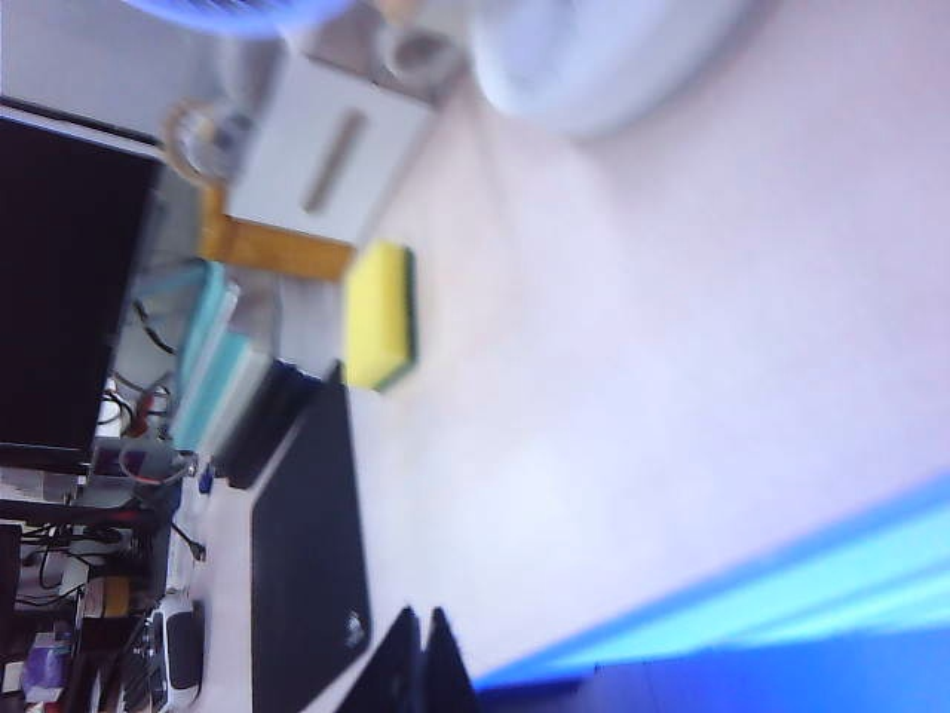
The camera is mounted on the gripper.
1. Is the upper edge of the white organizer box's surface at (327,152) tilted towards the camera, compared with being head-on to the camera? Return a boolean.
True
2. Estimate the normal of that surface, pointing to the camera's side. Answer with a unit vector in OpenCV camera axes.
(0.19, 0.83, -0.53)
